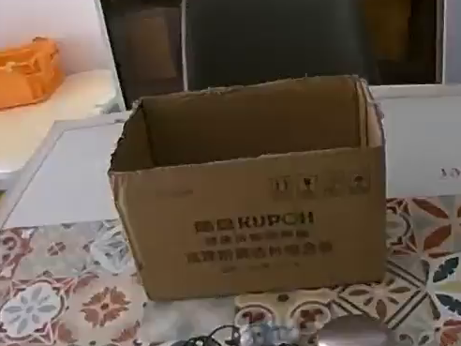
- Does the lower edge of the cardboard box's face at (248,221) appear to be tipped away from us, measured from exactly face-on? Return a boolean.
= True
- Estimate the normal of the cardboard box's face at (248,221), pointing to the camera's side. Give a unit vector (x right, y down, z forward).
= [-0.08, 0.55, -0.83]
